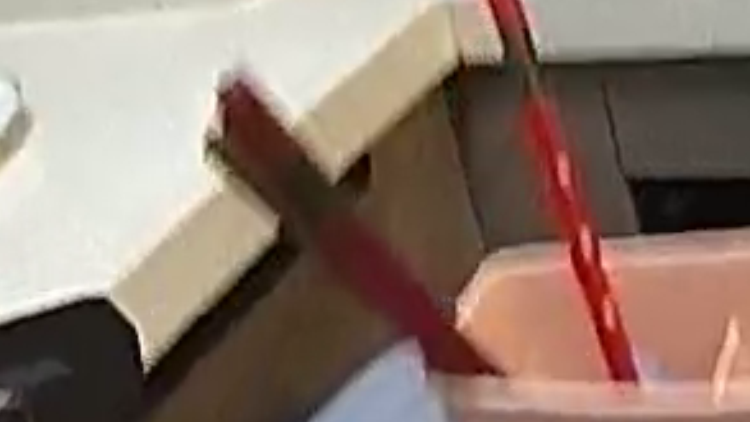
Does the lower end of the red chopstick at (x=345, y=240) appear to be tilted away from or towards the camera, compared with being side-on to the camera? Away
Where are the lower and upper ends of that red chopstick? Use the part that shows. (x=485, y=383) and (x=208, y=95)
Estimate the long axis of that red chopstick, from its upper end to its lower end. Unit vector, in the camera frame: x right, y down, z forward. [0.64, 0.67, 0.38]
